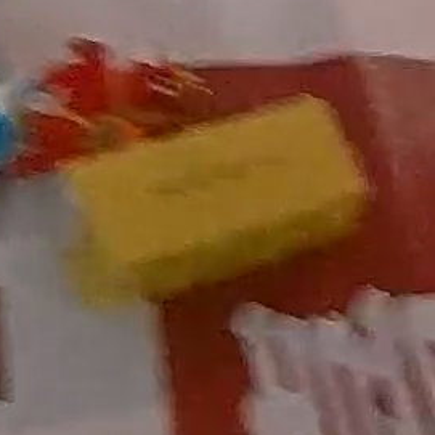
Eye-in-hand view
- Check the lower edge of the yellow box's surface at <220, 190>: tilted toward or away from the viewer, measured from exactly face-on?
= Toward the viewer.
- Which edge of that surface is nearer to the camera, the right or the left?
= The left edge.
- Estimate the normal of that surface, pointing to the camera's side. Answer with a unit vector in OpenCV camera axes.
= (0.21, -0.37, -0.91)
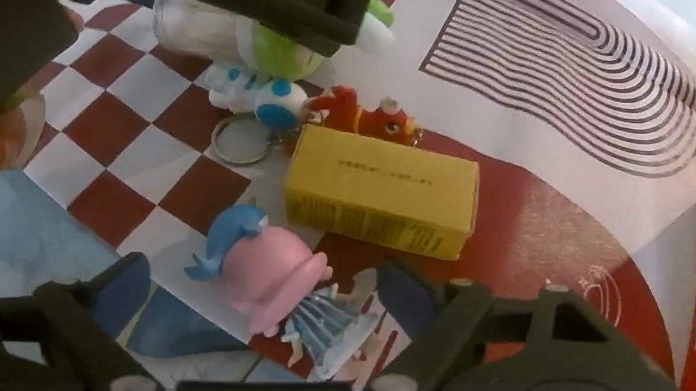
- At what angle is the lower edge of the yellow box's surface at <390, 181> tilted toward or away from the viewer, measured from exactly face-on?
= 27 deg toward the viewer.
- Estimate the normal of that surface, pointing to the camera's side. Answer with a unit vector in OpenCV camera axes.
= (0.04, -0.42, -0.91)
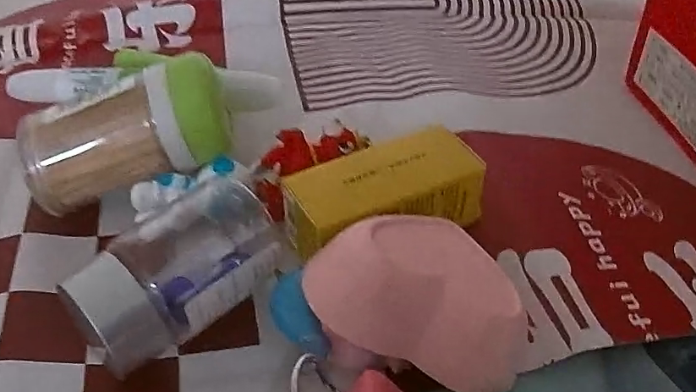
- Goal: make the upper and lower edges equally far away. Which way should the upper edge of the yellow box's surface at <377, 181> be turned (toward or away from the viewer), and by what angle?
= Turn it 45 deg toward the viewer.
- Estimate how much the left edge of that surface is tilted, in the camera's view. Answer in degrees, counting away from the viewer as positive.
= -4
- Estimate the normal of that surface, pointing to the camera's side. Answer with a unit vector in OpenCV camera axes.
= (0.02, -0.69, -0.72)
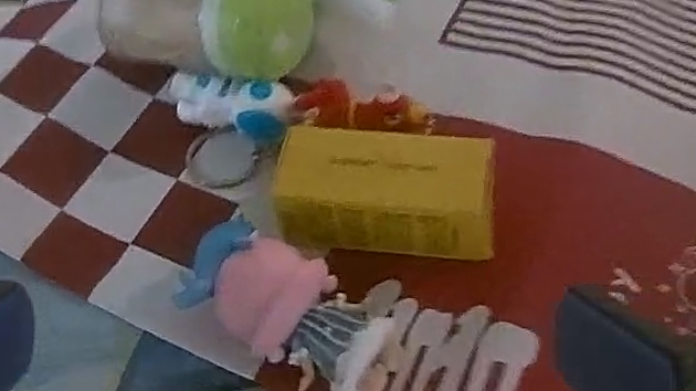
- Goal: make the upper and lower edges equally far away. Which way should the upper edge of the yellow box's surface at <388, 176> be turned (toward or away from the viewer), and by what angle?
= Turn it 33 deg toward the viewer.
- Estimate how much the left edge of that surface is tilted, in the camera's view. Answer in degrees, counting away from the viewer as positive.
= 6
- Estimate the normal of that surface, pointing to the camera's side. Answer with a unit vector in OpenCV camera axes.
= (-0.12, -0.52, -0.85)
